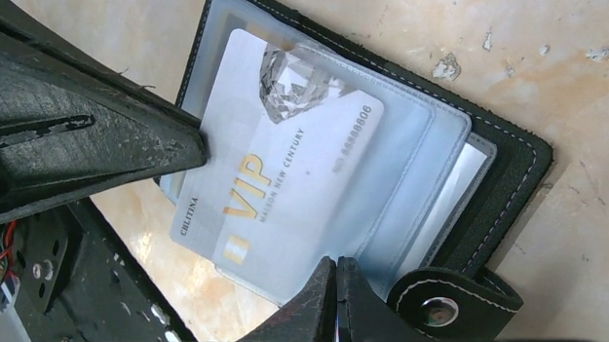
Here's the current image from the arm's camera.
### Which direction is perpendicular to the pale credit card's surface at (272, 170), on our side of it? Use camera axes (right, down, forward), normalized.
x=-0.34, y=0.20, z=-0.92

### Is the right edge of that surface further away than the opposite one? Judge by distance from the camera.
no

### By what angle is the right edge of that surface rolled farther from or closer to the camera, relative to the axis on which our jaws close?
closer to the camera by 14°

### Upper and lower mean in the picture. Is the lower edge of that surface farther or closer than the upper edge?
farther

